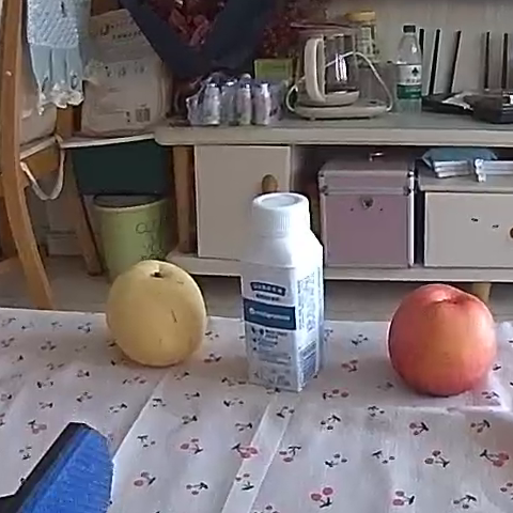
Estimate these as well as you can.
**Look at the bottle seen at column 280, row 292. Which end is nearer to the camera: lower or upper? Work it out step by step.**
Ends: upper column 273, row 193; lower column 288, row 391
Axis, lower to upper (right, down, forward): [-0.08, -0.96, -0.27]
Result: upper

